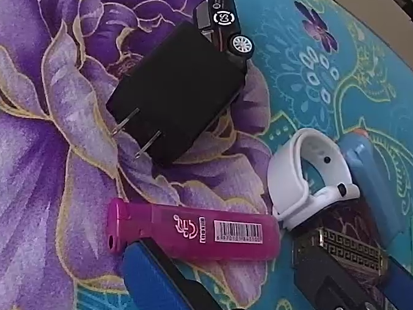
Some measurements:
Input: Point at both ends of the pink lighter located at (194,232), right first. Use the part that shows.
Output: (280,244) and (106,217)
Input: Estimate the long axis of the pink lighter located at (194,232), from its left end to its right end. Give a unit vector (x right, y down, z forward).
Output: x=0.85, y=0.19, z=0.49
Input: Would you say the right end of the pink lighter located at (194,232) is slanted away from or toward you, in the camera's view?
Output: Away
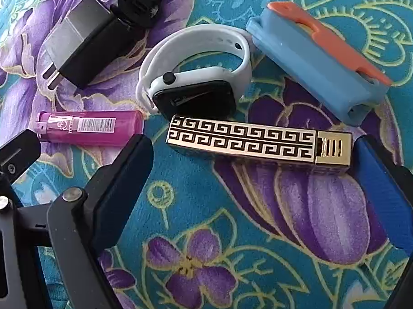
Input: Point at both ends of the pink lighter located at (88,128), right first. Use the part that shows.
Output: (143,128) and (34,127)
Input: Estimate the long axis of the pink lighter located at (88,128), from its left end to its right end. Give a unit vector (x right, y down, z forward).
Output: x=0.97, y=-0.05, z=-0.23
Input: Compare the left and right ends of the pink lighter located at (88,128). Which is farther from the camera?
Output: Left
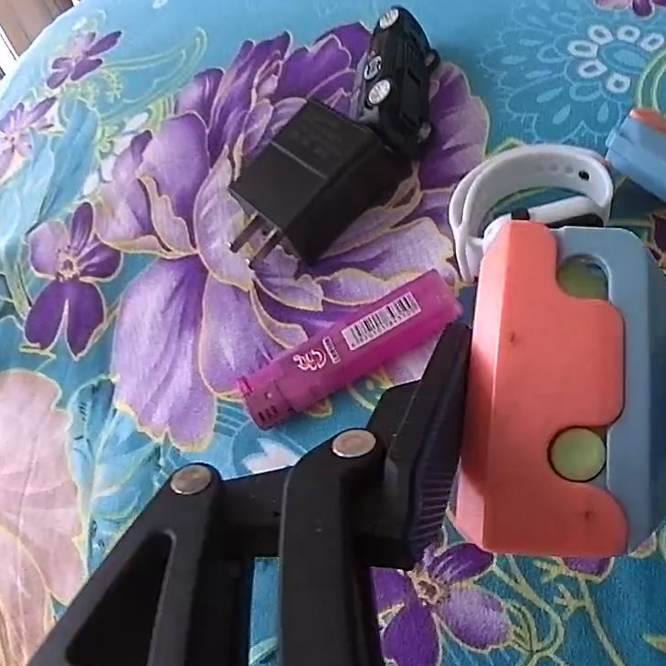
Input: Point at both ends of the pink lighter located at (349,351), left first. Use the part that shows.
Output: (246,411) and (453,289)
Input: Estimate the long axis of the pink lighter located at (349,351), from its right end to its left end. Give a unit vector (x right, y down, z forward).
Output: x=-0.86, y=0.51, z=0.09
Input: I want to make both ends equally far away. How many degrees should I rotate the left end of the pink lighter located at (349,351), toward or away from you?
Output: Turn it toward me by 5°
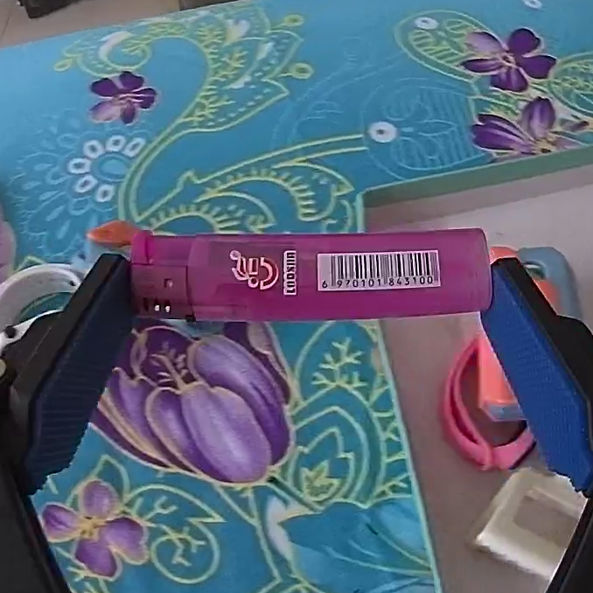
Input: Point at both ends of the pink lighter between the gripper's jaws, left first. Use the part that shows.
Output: (129,273) and (490,271)
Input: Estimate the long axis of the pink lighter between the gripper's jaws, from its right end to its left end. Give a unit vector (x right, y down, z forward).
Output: x=-1.00, y=0.00, z=-0.06
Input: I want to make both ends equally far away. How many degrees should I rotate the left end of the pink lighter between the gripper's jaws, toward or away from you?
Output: Turn it away from me by 5°
